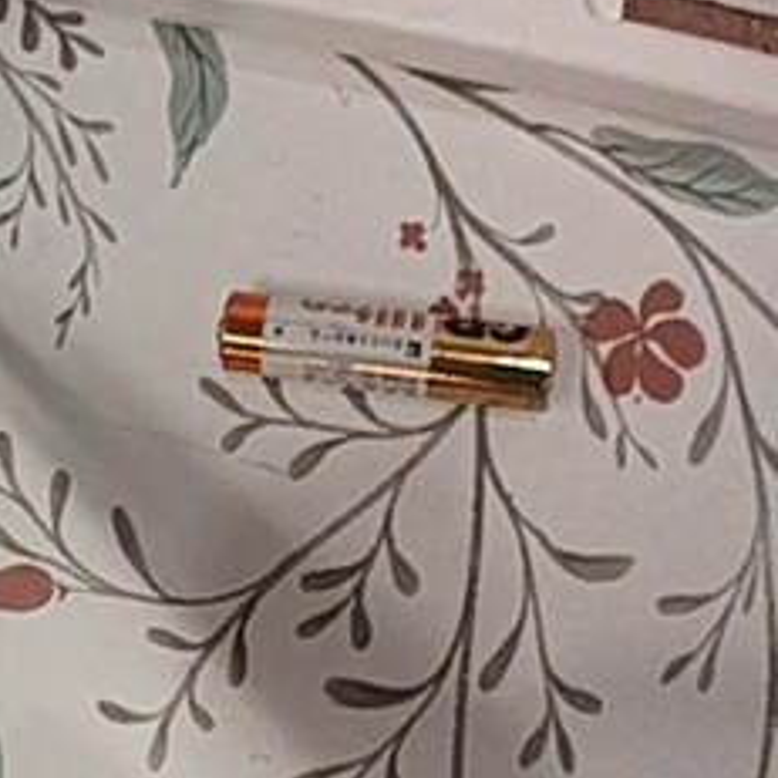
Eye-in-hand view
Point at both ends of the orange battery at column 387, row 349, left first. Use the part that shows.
column 221, row 326 and column 554, row 373
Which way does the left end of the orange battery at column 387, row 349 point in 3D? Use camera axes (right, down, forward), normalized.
(-0.99, -0.15, 0.04)
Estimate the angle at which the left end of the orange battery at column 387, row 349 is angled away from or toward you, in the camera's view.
3° away
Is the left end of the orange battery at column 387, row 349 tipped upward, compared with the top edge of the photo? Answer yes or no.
yes
